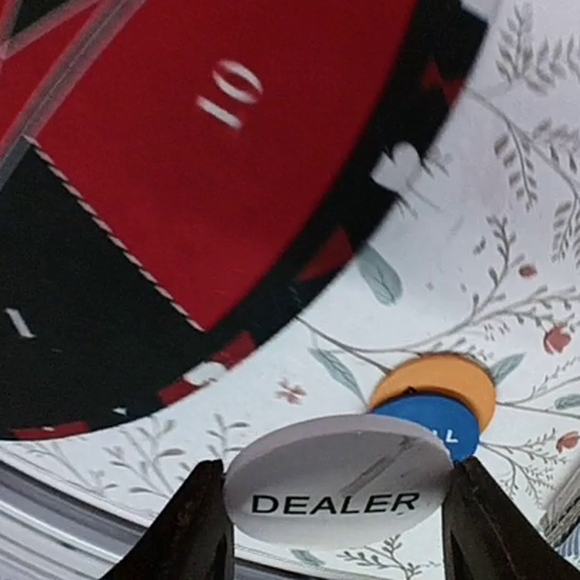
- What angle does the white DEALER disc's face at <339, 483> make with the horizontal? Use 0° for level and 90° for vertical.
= 6°
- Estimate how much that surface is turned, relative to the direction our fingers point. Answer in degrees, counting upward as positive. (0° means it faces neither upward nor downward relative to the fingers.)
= 3
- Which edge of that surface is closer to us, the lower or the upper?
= The upper edge
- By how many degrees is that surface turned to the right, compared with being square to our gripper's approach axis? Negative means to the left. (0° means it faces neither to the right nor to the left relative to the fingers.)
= 5
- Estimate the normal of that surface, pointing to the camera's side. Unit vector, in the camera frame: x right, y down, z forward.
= (0.01, 0.48, -0.88)
